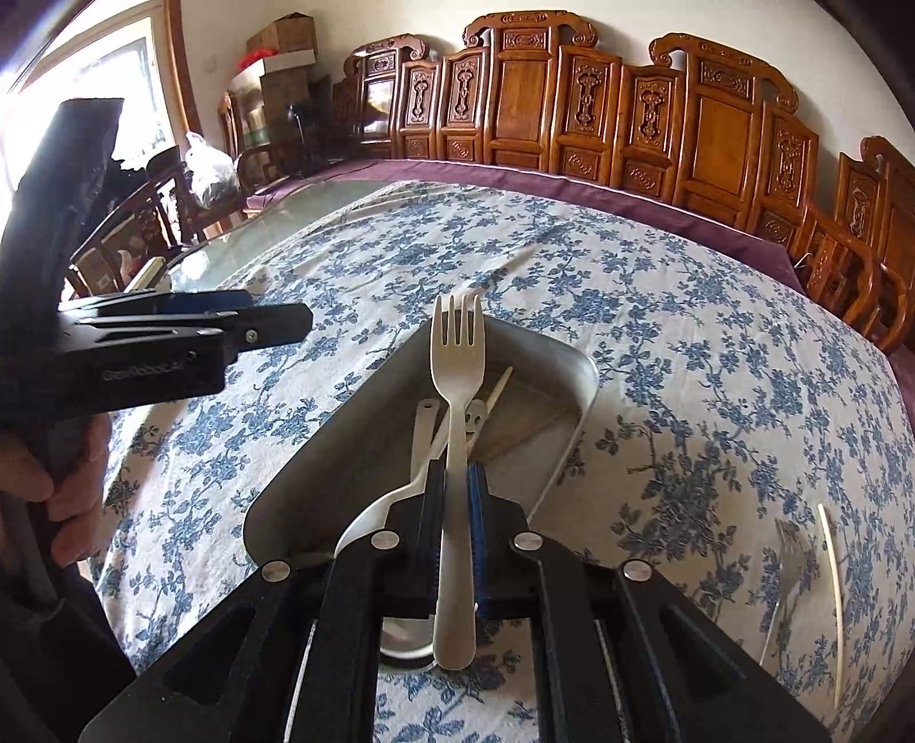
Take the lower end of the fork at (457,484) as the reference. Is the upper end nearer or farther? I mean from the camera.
farther
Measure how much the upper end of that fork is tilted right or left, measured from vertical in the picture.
0 deg
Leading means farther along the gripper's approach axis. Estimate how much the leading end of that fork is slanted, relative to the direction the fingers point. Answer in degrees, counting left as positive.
0
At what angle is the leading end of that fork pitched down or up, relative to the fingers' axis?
33 deg up
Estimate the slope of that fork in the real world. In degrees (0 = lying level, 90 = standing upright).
2 deg
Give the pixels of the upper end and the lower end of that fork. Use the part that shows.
(457,294) and (456,670)
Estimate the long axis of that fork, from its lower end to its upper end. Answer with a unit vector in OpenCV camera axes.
x=0.00, y=-0.71, z=0.71
